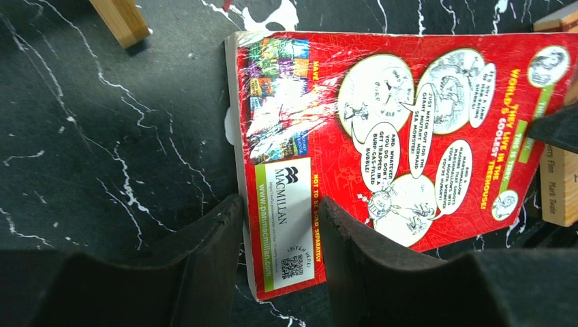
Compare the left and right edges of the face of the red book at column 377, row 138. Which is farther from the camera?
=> the right edge
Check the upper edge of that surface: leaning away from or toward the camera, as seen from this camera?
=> toward the camera
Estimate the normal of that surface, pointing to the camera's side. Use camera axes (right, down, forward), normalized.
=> [0.35, 0.29, -0.89]
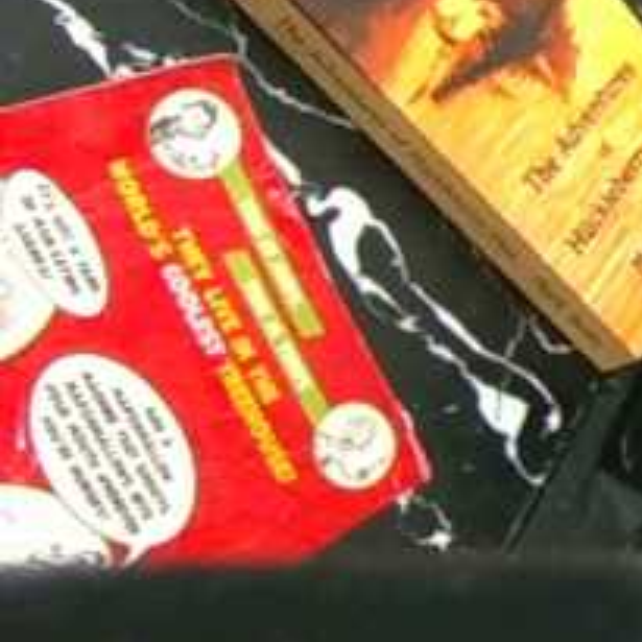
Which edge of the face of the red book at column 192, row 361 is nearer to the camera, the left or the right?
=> the left edge
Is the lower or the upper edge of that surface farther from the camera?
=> the upper edge
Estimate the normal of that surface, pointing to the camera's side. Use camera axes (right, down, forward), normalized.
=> [0.60, -0.19, -0.78]
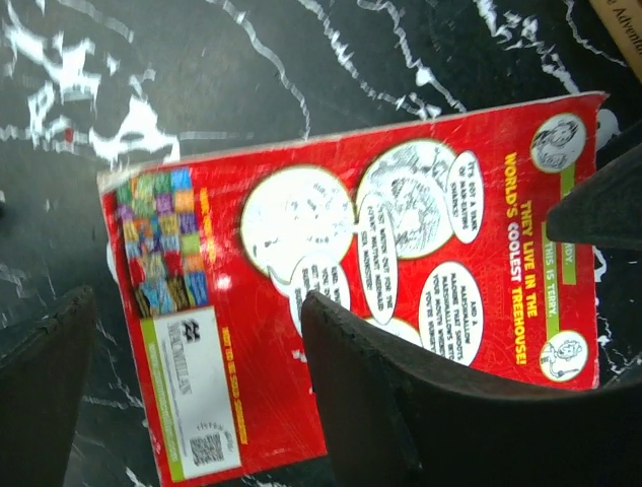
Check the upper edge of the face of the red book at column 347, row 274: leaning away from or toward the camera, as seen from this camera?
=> toward the camera
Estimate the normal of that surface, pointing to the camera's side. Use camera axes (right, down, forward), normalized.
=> [0.38, 0.14, -0.91]
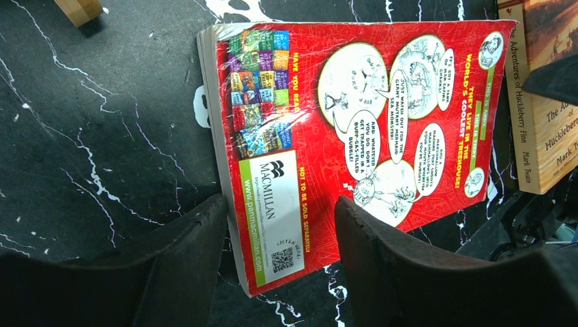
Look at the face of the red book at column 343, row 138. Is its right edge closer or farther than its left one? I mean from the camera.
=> farther
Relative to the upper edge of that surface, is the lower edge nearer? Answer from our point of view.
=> no
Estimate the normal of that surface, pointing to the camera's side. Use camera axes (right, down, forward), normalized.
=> [0.46, 0.22, -0.86]
